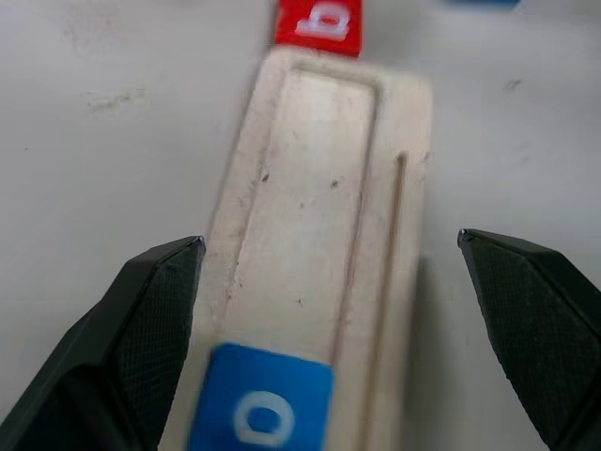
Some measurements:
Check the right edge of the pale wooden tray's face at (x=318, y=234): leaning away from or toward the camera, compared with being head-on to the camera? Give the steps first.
Normal (right, down, forward): x=0.10, y=-0.31, z=-0.95
Result: Away.
